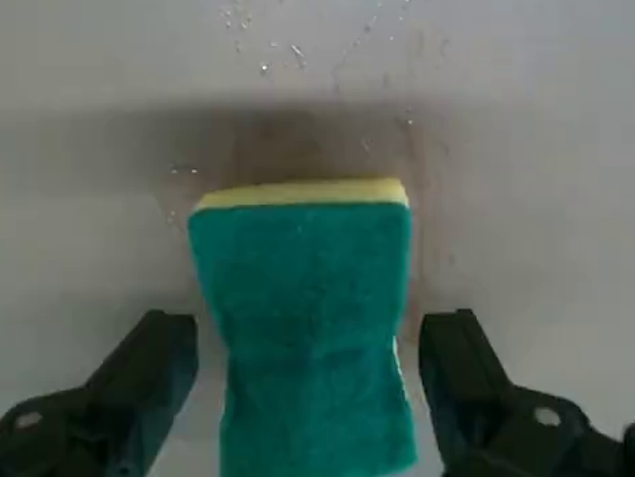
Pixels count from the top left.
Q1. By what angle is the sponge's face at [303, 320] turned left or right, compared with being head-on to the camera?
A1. 4 degrees left

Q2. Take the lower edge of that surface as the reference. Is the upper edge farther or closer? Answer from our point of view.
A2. closer

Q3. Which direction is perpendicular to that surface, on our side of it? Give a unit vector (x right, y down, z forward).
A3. [-0.03, 0.37, -0.93]

